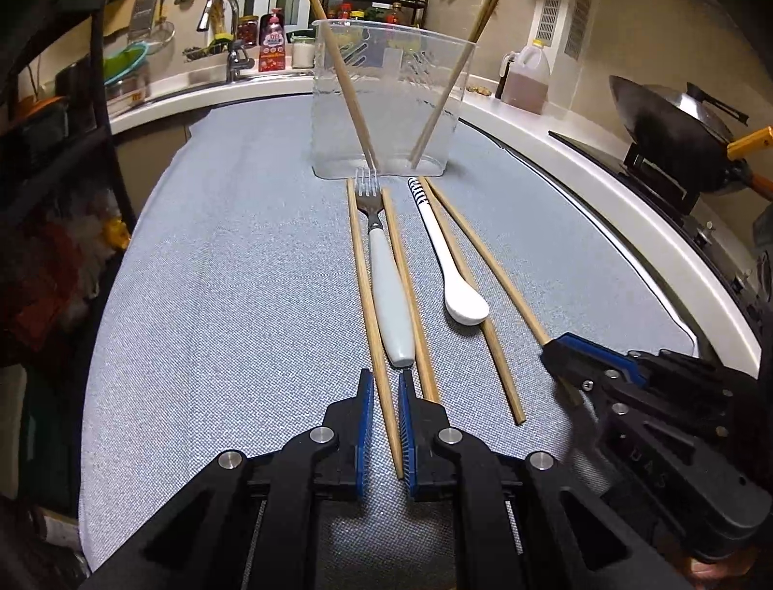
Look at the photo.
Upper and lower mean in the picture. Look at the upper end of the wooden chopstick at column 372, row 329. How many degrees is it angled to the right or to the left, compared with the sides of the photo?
10° to the left
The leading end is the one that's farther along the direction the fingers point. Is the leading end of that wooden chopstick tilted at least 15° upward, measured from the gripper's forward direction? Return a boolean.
true
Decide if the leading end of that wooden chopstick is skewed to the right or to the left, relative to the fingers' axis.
to the left
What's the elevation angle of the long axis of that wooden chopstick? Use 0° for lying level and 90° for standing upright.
0°
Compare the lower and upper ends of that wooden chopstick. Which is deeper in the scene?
the upper end
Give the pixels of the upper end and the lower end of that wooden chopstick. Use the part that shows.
column 346, row 179 and column 401, row 478
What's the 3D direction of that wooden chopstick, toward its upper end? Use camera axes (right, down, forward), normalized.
x=-0.17, y=-0.73, z=0.66
